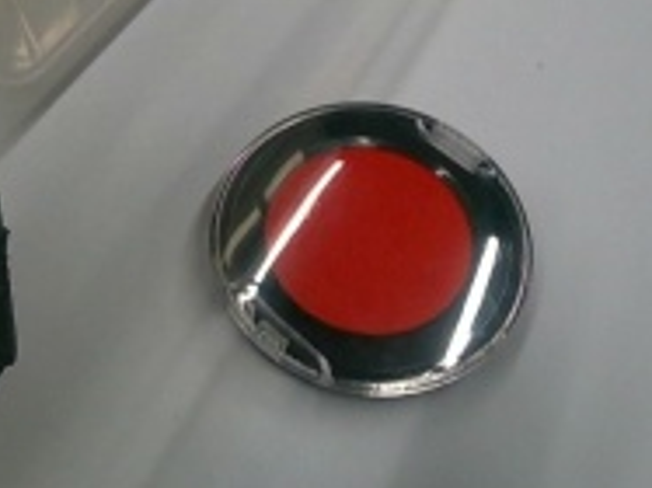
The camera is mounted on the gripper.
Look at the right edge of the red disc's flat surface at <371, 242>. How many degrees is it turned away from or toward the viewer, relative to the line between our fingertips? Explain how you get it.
Normal (right, down, forward): [0.09, -0.44, -0.89]
Line between the fingertips: [1.00, 0.00, 0.02]
Result: 4 degrees away from the viewer
